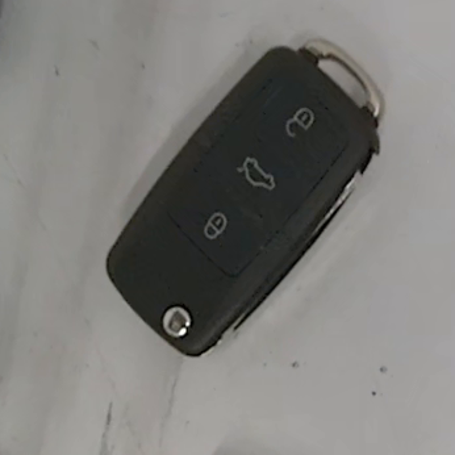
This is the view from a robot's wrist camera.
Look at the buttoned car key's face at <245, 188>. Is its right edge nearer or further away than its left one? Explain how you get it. Normal (right, down, forward): x=-0.28, y=-0.11, z=-0.95
Result: nearer
